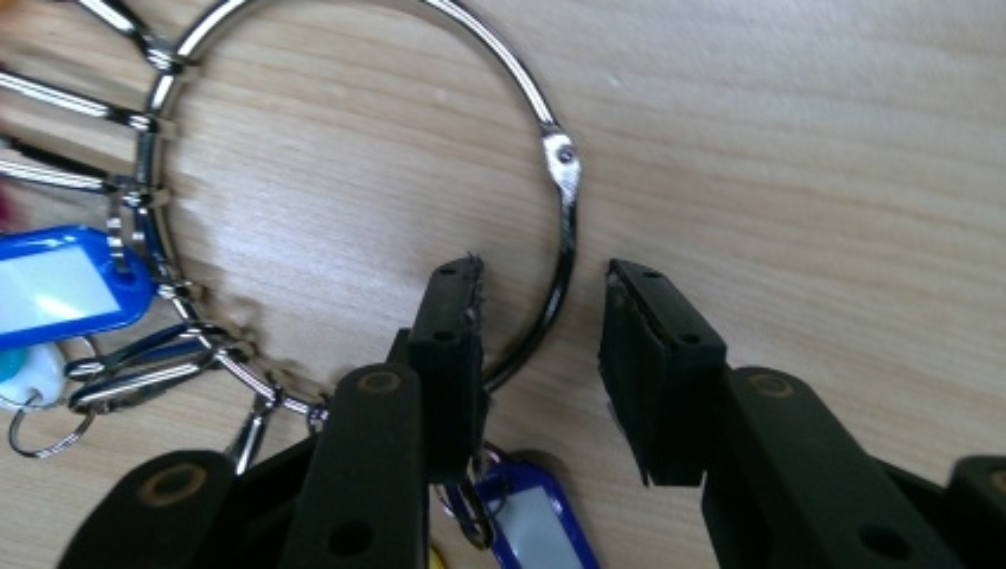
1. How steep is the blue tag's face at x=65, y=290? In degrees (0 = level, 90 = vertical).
8 degrees.
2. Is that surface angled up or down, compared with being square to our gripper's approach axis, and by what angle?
4 degrees up.
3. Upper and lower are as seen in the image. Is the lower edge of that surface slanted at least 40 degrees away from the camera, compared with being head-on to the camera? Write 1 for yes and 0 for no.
0
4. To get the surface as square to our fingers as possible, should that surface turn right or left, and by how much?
Turn it 6 degrees left.
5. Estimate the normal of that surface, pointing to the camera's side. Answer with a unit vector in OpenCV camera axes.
(0.11, 0.24, -0.96)
